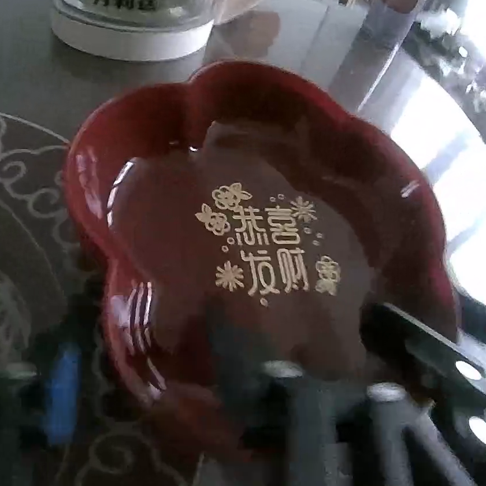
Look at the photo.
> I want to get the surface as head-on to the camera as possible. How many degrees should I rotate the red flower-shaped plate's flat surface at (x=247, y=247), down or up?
Turn it 26° down.
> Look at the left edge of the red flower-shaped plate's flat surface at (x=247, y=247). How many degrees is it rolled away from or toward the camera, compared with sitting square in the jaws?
6° toward the camera.
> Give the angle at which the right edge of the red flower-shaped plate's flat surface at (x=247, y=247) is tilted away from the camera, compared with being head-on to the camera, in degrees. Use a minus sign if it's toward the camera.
24
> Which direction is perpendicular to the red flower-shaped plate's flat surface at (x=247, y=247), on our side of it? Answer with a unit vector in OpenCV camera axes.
x=0.35, y=-0.42, z=-0.84
